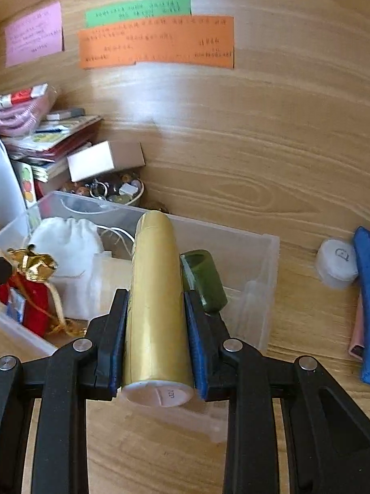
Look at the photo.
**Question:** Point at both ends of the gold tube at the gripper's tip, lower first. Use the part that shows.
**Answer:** x=159, y=407 and x=153, y=210

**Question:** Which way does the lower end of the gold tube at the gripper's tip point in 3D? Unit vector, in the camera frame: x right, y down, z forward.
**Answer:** (0.11, 0.66, -0.74)

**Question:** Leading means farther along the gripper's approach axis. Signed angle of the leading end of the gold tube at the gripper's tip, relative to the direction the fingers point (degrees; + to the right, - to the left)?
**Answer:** -1

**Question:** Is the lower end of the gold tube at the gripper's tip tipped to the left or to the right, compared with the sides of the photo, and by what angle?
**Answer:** 2 deg to the right.

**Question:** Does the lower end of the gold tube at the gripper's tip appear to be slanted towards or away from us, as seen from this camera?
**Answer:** Towards us.

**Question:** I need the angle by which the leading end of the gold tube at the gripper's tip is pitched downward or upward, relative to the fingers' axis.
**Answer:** 24 deg upward.

